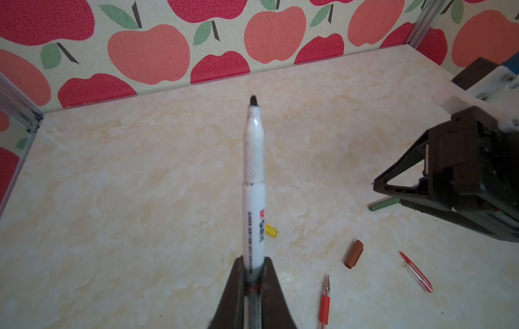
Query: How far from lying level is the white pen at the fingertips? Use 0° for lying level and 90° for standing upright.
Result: 43°.
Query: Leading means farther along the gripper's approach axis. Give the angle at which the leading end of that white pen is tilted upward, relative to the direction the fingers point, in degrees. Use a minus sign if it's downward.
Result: 72
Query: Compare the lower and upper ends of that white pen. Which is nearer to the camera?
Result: The upper end.
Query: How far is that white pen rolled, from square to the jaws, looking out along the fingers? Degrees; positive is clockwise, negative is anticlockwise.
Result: 0
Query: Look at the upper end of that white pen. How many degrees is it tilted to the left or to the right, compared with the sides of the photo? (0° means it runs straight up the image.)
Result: 0°.
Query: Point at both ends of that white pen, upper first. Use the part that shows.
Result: (254, 95) and (252, 328)
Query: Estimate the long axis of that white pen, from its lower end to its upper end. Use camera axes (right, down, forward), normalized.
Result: (0.01, -0.99, -0.16)
